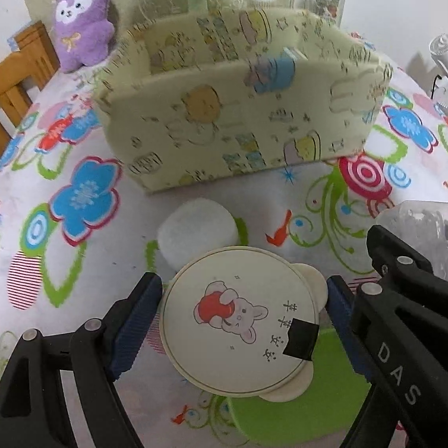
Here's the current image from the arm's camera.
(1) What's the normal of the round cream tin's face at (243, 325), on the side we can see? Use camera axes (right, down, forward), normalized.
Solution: (-0.09, -0.50, -0.86)
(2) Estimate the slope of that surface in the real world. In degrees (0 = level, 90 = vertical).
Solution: 4°
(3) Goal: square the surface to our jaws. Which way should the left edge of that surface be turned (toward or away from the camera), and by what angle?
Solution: Turn it toward the camera by 2°
